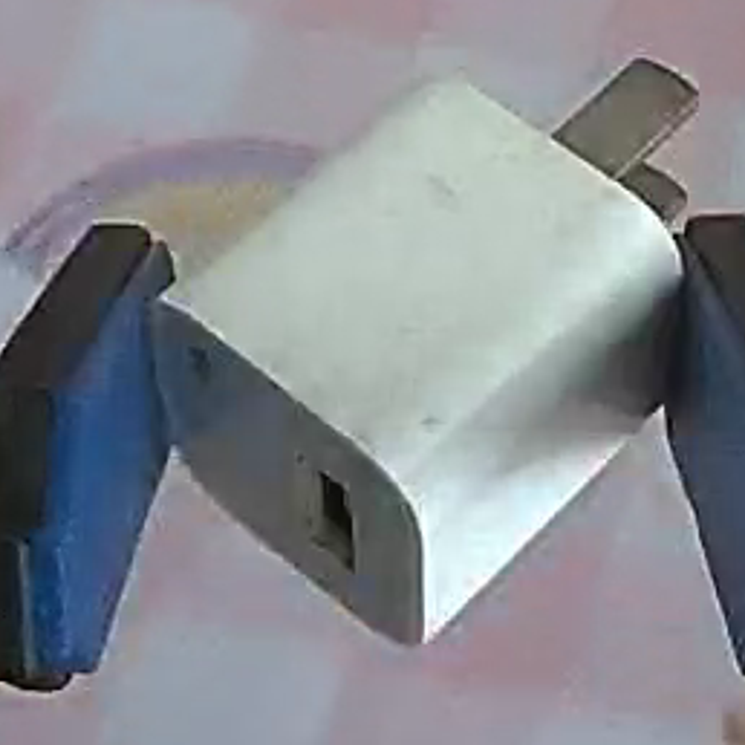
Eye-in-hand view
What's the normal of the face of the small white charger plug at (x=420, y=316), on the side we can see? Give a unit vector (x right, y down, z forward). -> (-0.04, -0.54, -0.84)
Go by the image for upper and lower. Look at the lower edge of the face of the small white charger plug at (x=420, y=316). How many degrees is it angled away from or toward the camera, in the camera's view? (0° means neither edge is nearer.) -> 34 degrees toward.
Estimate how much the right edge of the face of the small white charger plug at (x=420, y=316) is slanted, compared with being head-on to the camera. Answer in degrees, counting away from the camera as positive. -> -2
